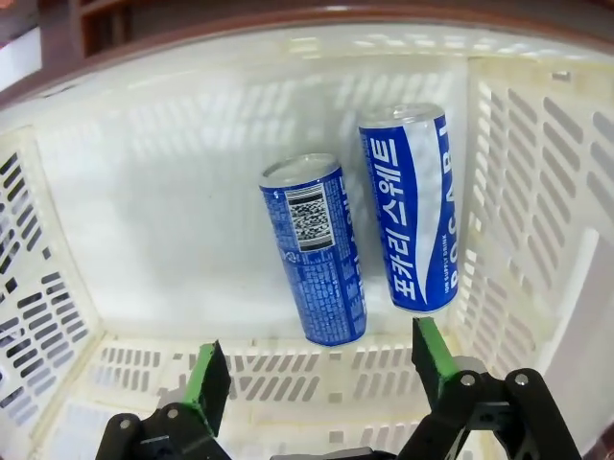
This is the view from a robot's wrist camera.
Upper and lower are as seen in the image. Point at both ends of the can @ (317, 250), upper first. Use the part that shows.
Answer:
(294, 157) and (340, 343)
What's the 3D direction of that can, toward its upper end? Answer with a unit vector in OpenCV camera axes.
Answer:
x=-0.23, y=-0.90, z=-0.37
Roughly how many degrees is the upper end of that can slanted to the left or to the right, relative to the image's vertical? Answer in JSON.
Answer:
{"direction": "left", "degrees": 14}
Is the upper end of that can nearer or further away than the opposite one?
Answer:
Nearer.
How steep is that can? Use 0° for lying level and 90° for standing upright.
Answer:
4 degrees.
